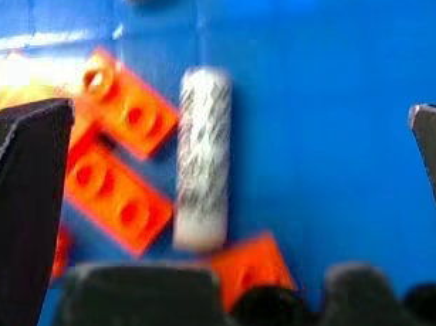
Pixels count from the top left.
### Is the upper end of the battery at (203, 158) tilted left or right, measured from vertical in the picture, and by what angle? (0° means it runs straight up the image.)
Right by 3 deg.

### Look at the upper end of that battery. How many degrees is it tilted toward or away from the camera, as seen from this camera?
Away by 3 deg.

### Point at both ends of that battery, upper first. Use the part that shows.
(208, 67) and (197, 251)

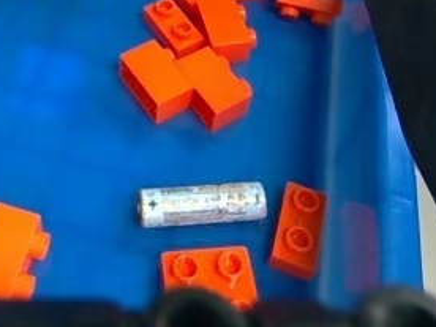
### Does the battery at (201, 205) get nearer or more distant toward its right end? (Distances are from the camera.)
More distant.

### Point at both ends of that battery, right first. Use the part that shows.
(266, 201) and (138, 208)

